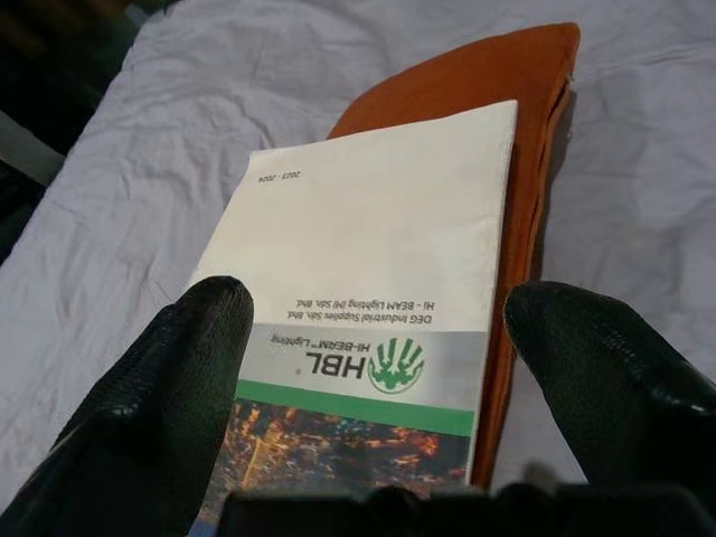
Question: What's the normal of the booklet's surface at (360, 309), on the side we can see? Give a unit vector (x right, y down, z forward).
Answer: (-0.46, -0.52, -0.72)

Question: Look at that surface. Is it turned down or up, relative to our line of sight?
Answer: up

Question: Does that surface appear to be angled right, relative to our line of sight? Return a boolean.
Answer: false

